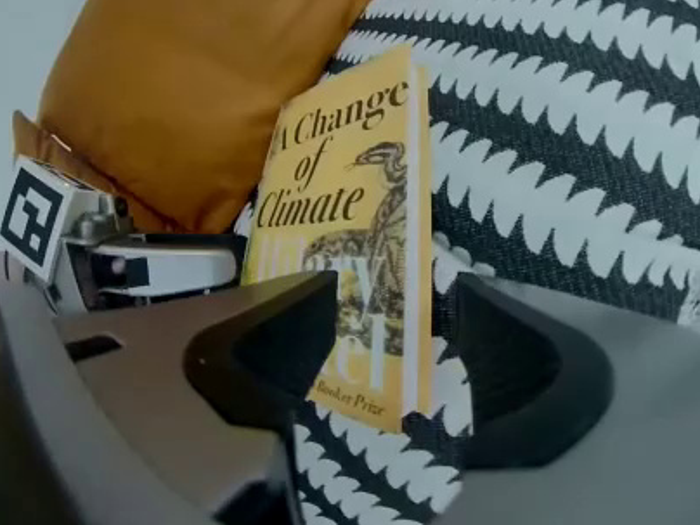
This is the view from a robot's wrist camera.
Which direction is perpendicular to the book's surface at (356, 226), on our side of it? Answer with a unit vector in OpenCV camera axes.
x=-0.66, y=-0.08, z=-0.75

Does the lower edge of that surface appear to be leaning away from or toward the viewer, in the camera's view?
toward

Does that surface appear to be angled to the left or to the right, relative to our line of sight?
left

